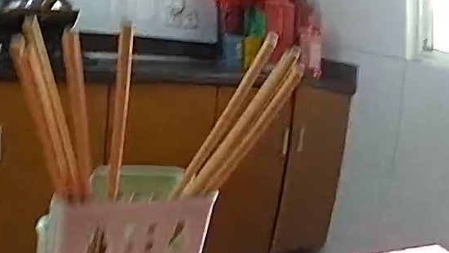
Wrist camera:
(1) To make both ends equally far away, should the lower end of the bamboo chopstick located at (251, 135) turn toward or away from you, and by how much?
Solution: turn it 10° toward me
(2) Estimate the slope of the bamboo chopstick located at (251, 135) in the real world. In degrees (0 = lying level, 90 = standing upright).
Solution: 59°
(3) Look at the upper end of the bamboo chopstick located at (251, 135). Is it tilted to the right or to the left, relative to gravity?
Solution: to the right
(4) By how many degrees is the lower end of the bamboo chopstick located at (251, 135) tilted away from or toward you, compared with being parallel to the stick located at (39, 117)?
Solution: 29° toward me
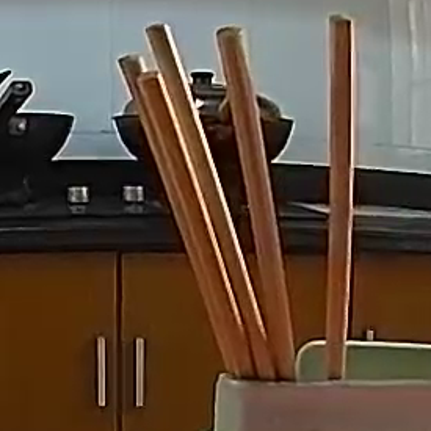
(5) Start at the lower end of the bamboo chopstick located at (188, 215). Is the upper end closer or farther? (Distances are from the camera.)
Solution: closer
